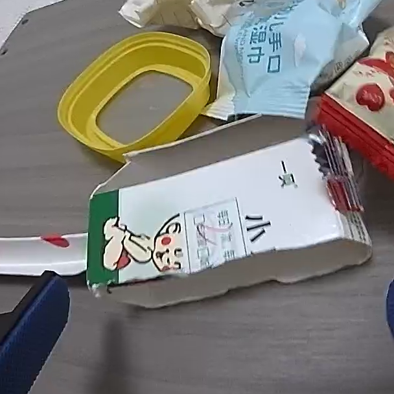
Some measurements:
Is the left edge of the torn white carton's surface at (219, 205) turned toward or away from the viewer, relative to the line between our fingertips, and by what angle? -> 16 degrees away
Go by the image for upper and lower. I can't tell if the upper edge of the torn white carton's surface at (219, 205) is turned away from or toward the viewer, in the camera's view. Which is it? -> away
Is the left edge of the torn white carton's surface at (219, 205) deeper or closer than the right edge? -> deeper
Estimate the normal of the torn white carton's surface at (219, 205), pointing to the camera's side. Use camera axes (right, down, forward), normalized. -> x=-0.33, y=-0.45, z=-0.83
